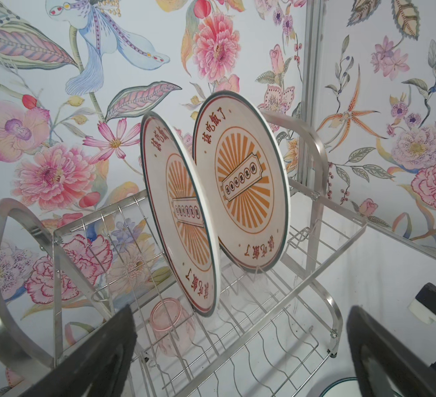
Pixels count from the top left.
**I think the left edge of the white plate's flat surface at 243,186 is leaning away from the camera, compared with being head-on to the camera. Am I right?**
yes

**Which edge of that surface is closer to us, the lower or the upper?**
the upper edge

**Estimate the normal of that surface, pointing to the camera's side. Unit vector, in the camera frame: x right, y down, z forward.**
[-0.87, 0.24, -0.43]

